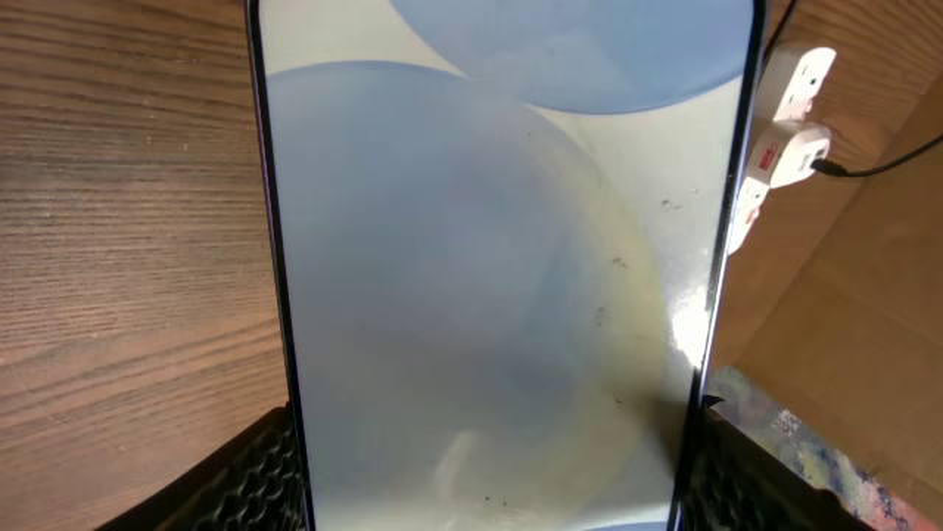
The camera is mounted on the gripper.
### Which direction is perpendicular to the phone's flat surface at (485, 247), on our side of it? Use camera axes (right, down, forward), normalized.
x=0.00, y=0.28, z=-0.96

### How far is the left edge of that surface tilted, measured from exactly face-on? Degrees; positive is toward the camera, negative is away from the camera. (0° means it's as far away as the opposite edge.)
2

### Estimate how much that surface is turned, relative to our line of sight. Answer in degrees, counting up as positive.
-14

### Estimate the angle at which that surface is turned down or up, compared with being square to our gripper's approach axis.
up by 9°

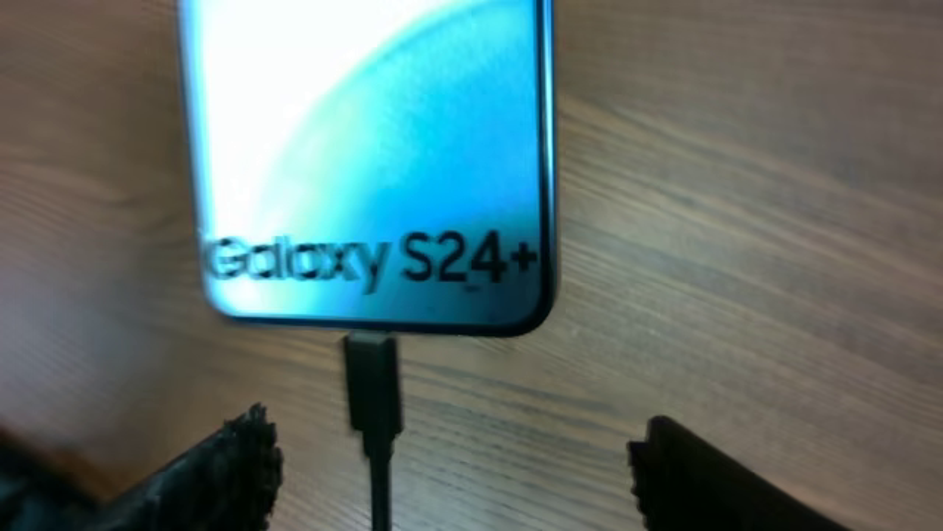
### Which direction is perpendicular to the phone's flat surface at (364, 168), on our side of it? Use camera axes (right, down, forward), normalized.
x=-0.26, y=0.08, z=-0.96

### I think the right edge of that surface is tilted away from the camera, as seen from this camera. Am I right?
no

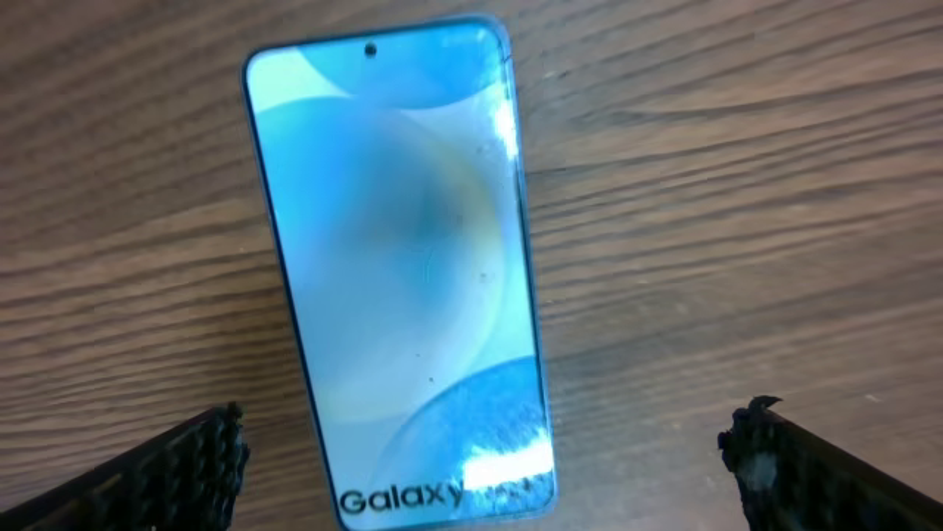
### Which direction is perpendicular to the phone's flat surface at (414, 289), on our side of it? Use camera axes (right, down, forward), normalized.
x=0.04, y=0.19, z=-0.98

